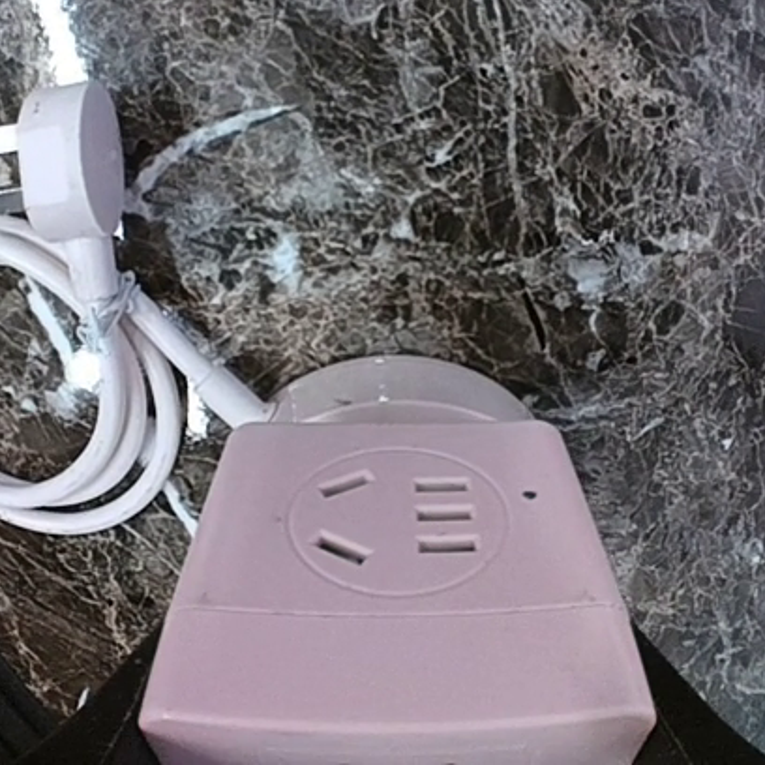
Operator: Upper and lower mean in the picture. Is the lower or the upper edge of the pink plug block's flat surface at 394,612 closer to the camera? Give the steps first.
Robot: Normal (right, down, forward): [-0.02, -0.85, -0.52]
Result: lower
